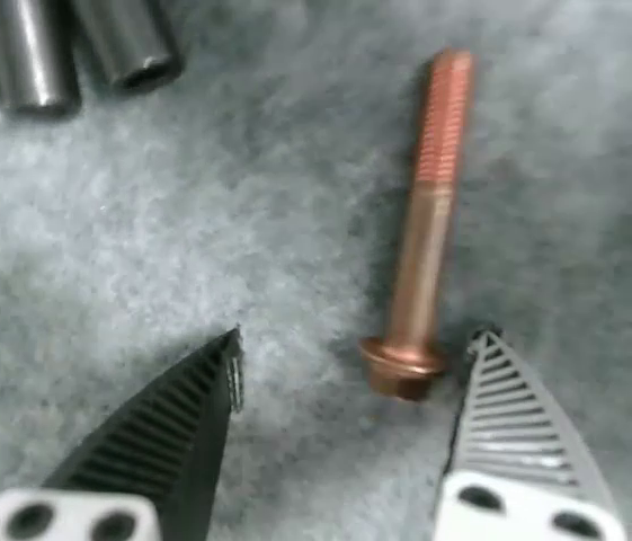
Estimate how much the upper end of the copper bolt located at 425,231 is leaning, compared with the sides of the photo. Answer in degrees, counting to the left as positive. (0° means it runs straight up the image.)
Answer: -9
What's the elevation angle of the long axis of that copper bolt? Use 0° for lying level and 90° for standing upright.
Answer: 4 deg.
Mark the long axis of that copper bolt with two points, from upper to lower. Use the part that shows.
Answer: 455,51 and 399,398
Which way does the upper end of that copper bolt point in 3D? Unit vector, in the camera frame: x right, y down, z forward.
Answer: [0.13, -0.99, -0.10]
